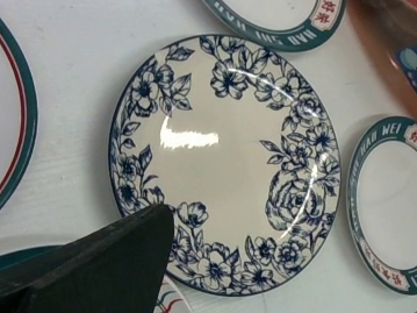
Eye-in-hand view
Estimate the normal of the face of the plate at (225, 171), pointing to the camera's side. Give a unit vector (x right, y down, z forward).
x=0.44, y=-0.17, z=-0.88
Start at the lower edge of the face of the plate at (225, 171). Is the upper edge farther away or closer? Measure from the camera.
farther away
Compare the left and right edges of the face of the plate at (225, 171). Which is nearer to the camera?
the left edge
